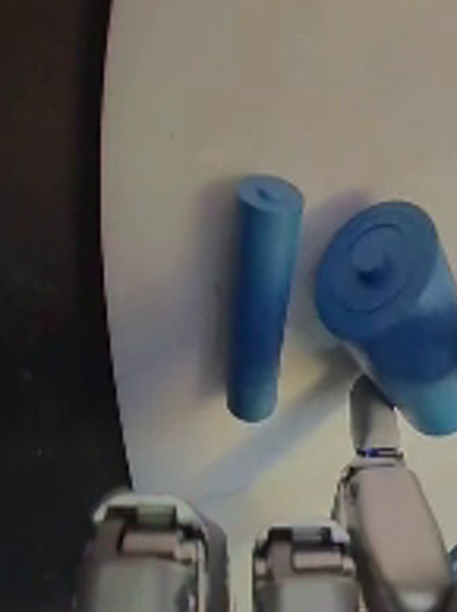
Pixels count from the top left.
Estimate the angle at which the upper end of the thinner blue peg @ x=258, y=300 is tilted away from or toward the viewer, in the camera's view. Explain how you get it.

Ends: upper x=273, y=177; lower x=250, y=421
Axis, lower to upper (right, down, forward): [0.04, -0.83, -0.56]
Result: 35 deg toward

